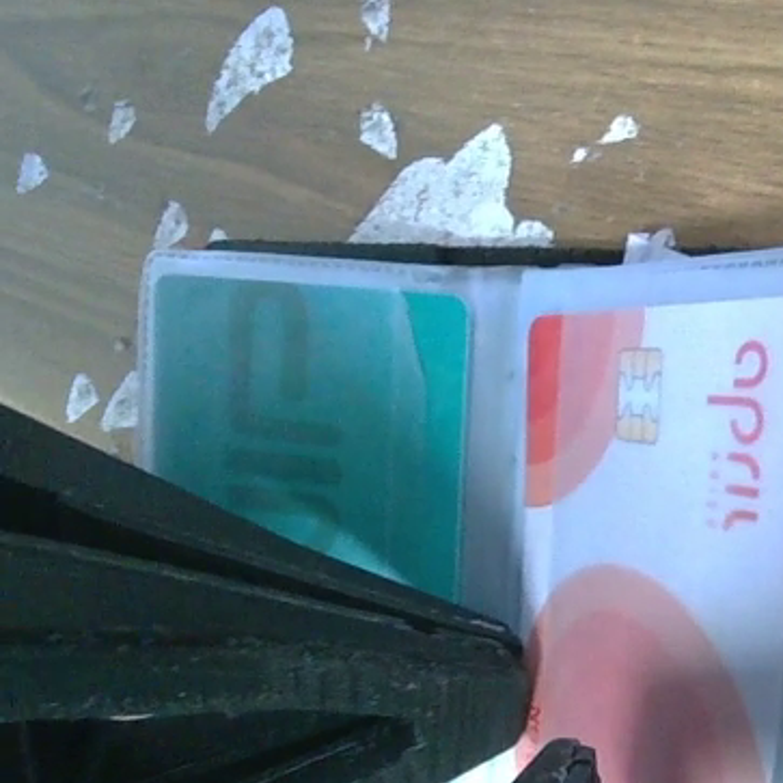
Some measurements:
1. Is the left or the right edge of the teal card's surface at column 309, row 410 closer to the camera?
right
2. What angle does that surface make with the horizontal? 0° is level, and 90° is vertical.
12 deg
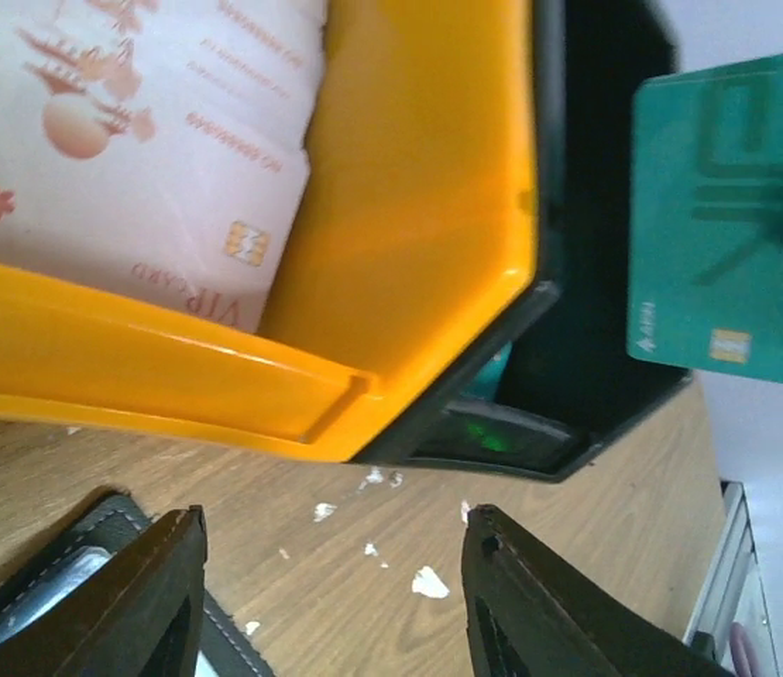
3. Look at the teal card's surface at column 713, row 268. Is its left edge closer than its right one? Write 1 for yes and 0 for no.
0
